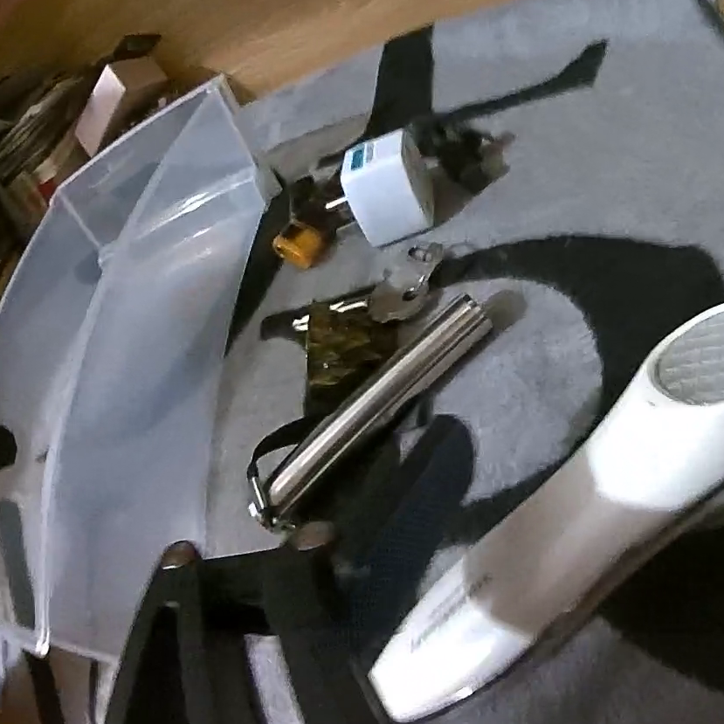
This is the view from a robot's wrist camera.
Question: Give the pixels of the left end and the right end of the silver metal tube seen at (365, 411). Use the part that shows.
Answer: (256, 518) and (482, 308)

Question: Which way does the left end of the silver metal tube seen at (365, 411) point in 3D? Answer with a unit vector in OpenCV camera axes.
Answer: [-0.77, 0.64, -0.05]

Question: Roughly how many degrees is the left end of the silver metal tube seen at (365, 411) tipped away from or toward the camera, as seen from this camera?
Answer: 0 degrees

